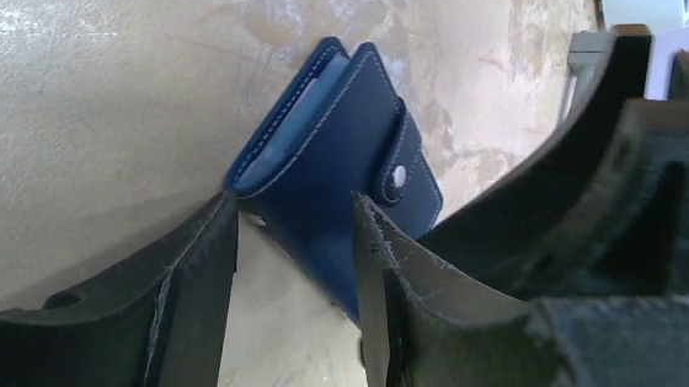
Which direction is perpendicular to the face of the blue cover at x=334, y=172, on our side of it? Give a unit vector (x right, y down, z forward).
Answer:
x=0.75, y=0.22, z=-0.62
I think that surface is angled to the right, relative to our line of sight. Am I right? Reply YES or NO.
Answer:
YES
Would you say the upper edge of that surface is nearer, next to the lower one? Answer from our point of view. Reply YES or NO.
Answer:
YES
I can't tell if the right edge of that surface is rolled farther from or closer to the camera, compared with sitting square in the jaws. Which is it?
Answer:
farther from the camera
